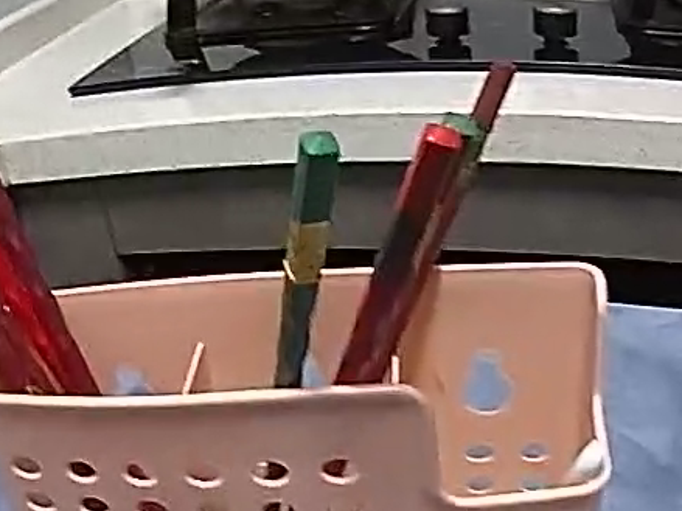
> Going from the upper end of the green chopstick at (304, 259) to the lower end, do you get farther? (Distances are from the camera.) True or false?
True
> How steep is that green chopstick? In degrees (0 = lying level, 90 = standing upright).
66°
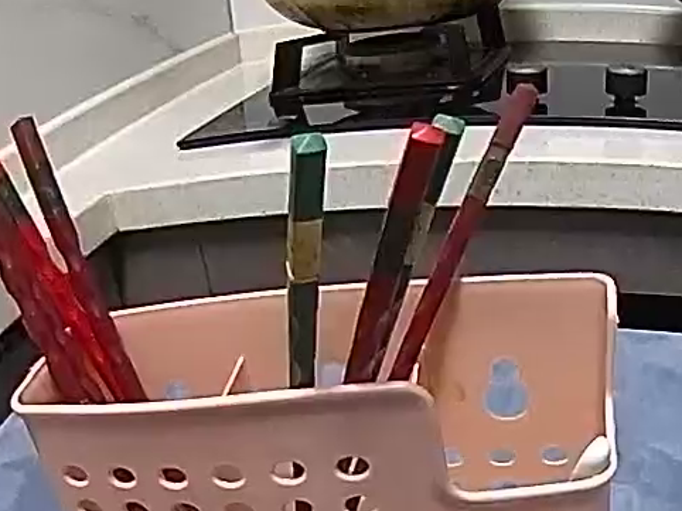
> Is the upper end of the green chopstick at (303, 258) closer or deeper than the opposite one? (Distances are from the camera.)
Closer
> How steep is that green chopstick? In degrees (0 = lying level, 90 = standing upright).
66°
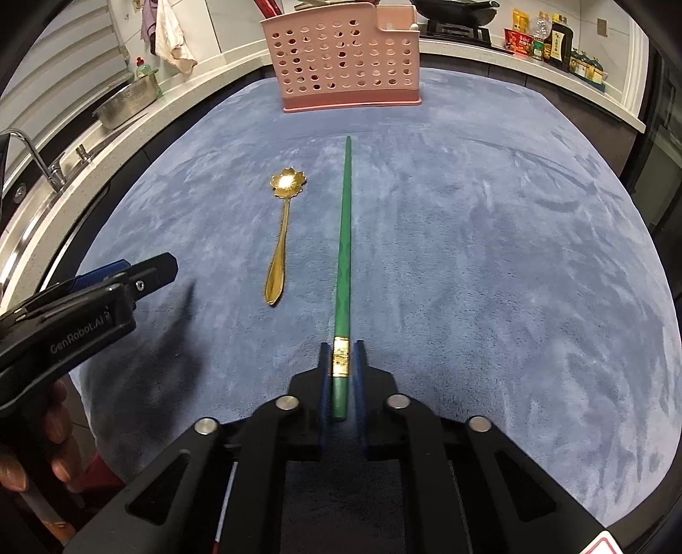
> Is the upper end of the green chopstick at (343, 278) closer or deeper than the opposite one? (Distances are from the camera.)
Deeper
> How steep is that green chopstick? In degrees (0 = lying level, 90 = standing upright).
1°
